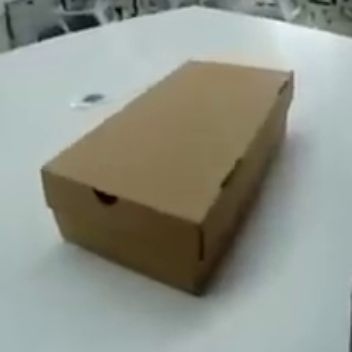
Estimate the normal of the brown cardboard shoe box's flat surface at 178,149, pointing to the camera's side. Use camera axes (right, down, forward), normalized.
(-0.06, -0.80, -0.60)
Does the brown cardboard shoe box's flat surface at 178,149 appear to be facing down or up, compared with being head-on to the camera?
up
